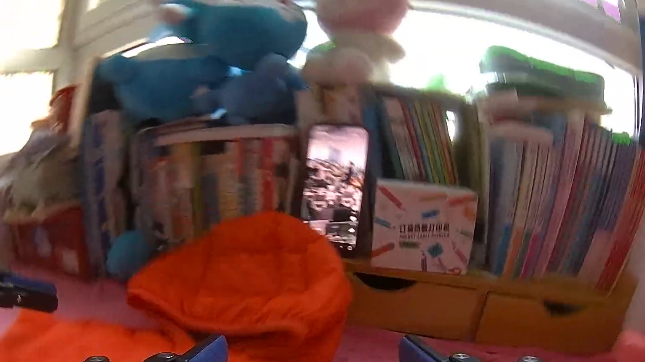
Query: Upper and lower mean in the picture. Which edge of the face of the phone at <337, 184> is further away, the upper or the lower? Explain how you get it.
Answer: Normal (right, down, forward): [-0.17, -0.17, -0.97]
Result: Upper
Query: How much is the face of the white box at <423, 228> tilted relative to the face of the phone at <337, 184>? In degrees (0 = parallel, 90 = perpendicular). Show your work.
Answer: Normal (right, down, forward): [-0.20, 0.08, -0.98]
Other normal: [-0.17, -0.17, -0.97]
Result: 14°
